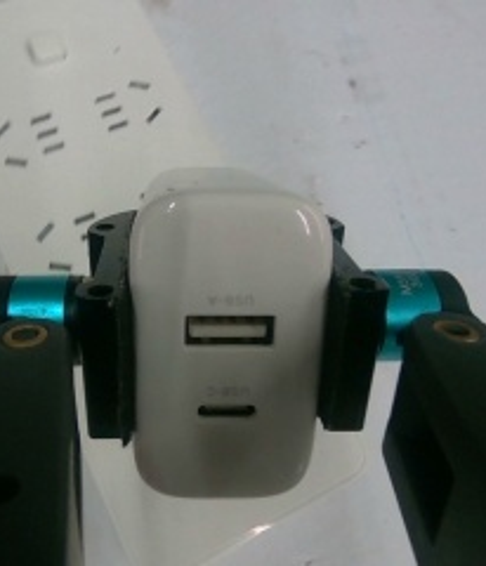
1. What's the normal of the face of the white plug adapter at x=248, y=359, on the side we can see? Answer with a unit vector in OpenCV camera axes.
(0.22, 0.23, -0.95)
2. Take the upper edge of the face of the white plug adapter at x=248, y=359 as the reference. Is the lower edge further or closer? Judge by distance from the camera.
Further
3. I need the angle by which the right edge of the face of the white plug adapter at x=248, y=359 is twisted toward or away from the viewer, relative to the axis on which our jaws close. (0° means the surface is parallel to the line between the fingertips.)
Away by 5 degrees
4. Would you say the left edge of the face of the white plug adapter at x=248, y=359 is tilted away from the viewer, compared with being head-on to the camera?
No
